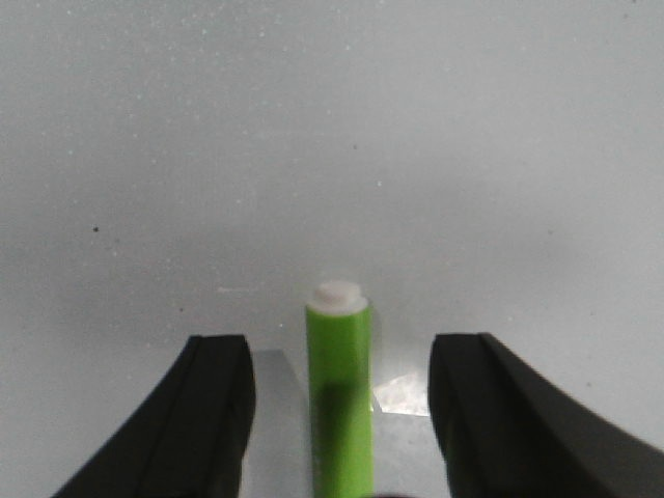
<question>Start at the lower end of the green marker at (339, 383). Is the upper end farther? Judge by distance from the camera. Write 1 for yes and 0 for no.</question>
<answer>0</answer>
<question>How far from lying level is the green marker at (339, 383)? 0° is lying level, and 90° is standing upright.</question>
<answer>0 deg</answer>
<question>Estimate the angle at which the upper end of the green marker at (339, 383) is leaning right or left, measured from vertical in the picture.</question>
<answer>left by 1 deg</answer>
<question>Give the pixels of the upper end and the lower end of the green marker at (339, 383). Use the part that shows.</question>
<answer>(337, 281) and (341, 497)</answer>
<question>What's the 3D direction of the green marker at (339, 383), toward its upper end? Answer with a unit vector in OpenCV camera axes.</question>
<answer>[-0.02, -0.99, -0.16]</answer>
